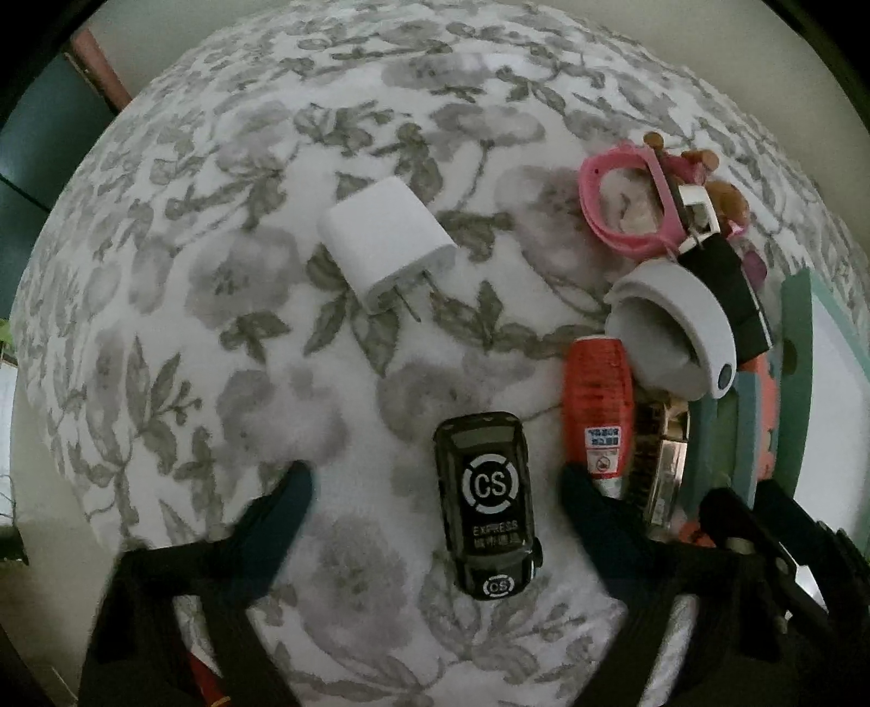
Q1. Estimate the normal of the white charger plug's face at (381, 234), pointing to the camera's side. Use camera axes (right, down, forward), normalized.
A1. [0.00, -0.21, -0.98]

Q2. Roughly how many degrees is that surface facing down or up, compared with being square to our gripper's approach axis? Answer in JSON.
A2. {"direction": "up", "degrees": 24}

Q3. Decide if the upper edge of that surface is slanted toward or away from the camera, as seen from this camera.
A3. Away.

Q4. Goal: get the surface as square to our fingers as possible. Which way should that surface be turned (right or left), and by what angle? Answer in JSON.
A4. {"turn": "right", "degrees": 1}

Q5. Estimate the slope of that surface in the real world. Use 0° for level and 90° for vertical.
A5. 2 degrees.

